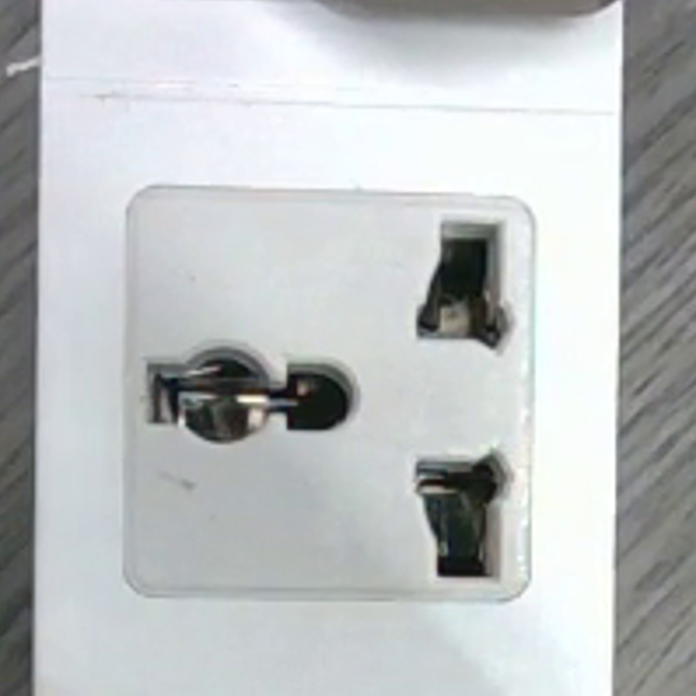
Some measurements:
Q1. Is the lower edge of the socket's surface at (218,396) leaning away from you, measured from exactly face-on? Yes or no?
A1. no

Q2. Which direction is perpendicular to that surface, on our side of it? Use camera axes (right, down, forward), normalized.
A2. [0.06, -0.19, -0.98]

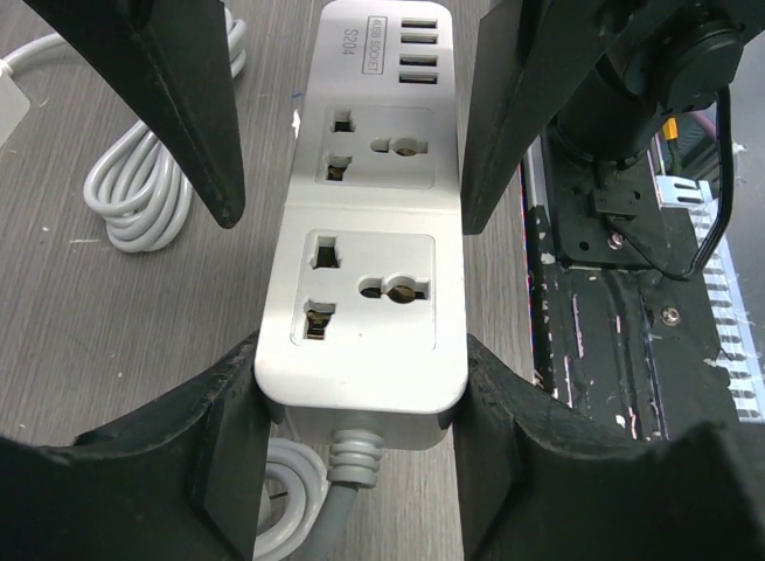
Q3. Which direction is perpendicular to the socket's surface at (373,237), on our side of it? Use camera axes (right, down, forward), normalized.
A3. [0.04, -0.53, -0.85]

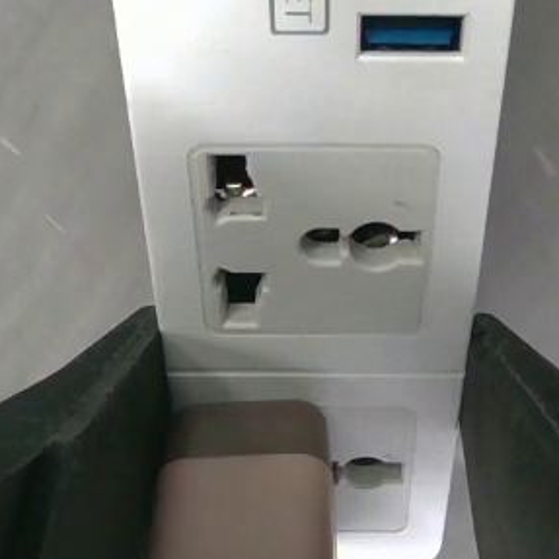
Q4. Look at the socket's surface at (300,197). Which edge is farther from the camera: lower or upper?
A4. lower

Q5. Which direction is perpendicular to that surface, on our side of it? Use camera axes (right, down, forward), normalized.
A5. [-0.02, 0.61, -0.79]

